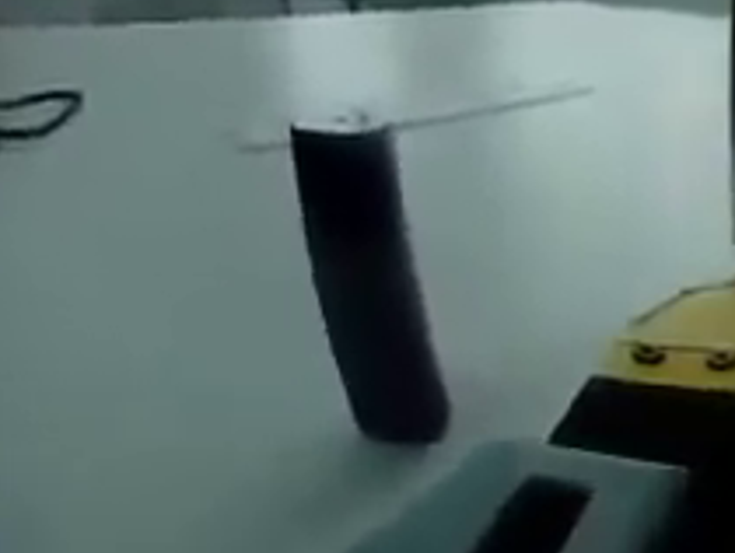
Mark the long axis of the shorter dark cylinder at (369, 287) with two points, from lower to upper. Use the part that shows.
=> (415, 445) and (343, 125)
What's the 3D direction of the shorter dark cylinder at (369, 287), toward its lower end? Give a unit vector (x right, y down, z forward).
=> x=0.15, y=0.91, z=0.39
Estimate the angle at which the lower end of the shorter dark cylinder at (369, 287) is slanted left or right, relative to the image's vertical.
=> 13 degrees right
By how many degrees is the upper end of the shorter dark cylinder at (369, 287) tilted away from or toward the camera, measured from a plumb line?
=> 1 degree toward the camera
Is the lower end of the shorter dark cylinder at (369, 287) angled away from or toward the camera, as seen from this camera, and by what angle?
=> 25 degrees away from the camera
